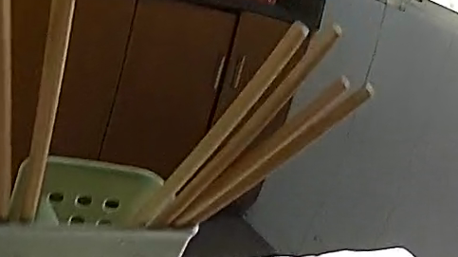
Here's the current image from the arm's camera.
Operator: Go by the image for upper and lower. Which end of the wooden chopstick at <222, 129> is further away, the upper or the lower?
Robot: the lower end
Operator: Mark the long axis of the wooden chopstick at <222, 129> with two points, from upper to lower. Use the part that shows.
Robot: <305, 25> and <131, 229>
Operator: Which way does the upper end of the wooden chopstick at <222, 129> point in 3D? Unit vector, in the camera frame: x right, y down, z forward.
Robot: [0.62, -0.68, -0.39]
